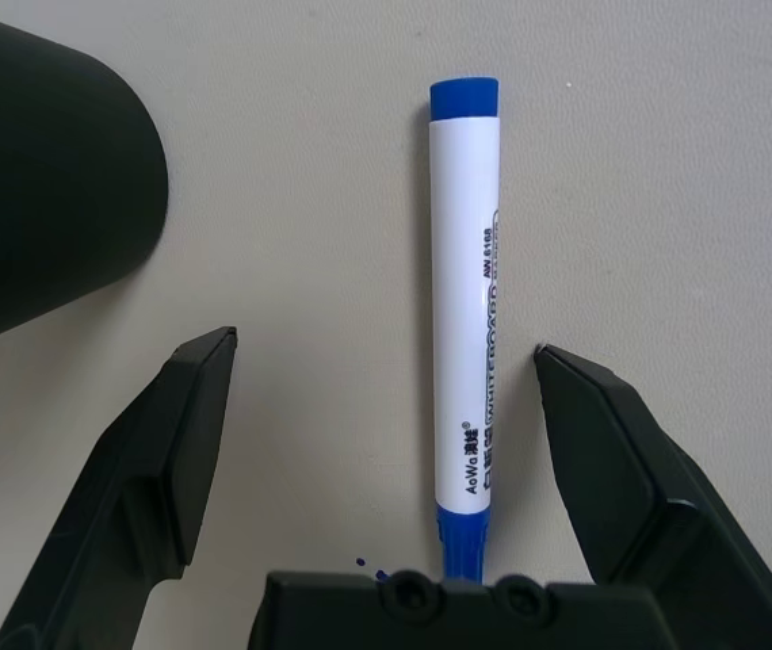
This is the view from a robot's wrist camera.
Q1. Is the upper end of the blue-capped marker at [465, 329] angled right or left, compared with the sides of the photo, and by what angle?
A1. 0 deg

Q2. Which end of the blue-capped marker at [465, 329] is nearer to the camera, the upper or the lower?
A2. The upper end

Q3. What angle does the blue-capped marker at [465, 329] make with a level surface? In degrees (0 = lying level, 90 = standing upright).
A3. 0 deg

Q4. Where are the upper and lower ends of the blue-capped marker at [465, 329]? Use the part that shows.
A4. [466, 78] and [462, 581]

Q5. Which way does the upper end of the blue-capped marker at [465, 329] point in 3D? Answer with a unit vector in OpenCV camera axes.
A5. (-0.03, -0.96, -0.27)

